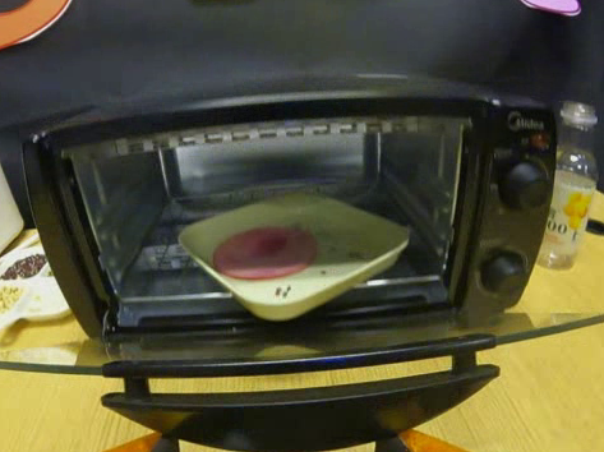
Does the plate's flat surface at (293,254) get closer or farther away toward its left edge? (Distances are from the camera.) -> Farther away
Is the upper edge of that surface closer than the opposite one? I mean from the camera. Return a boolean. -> False
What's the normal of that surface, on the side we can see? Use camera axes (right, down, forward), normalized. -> [-0.09, -0.79, -0.61]
